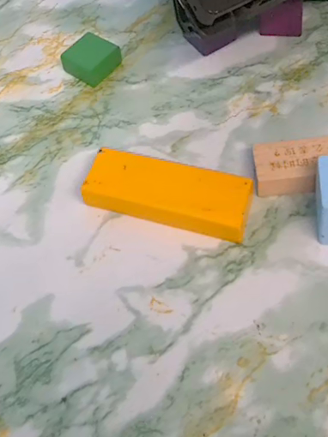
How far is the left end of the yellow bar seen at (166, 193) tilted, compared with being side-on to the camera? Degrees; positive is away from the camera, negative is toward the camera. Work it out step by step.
Ends: left (85, 173); right (249, 214)
Axis, right to left (right, down, forward): x=-0.94, y=-0.22, z=0.26
Result: 16
